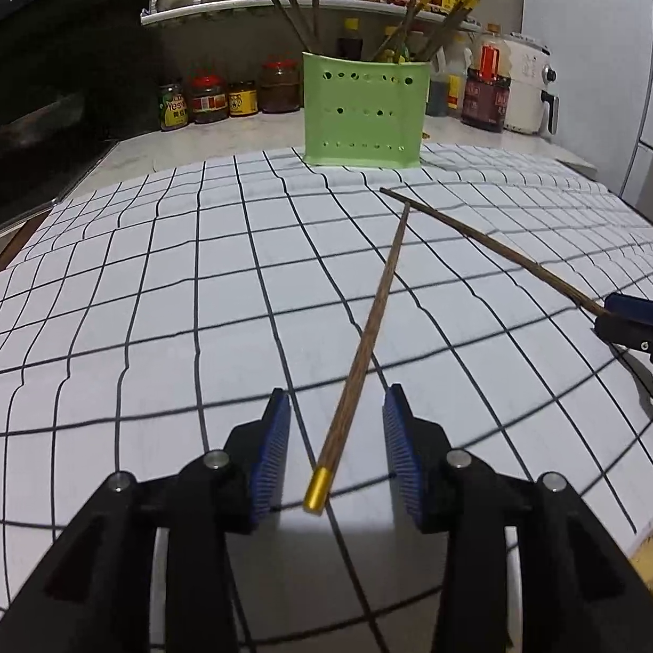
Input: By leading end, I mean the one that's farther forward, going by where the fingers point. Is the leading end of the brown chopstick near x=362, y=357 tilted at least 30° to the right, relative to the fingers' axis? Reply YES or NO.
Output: NO
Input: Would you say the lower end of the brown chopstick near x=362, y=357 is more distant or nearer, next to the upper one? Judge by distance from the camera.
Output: nearer
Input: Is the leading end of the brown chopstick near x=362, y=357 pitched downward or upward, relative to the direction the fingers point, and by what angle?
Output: 28° up
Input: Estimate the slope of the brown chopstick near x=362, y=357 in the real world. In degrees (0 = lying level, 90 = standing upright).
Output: 1°
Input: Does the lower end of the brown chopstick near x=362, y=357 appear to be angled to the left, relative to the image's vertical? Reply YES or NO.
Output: YES
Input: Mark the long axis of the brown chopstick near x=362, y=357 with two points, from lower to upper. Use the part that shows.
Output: x=310, y=512 and x=408, y=200
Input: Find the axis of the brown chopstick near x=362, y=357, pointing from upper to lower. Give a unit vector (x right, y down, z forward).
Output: (-0.30, 0.67, -0.67)
